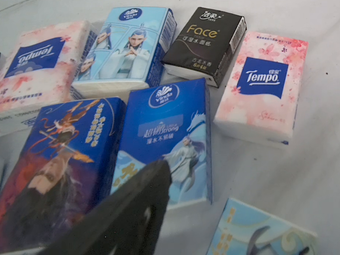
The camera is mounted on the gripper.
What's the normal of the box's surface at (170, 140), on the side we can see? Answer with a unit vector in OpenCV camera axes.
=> [-0.34, -0.43, -0.84]
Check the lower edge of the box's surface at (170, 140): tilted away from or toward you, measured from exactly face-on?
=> Toward me
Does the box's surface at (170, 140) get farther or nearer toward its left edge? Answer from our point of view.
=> Farther
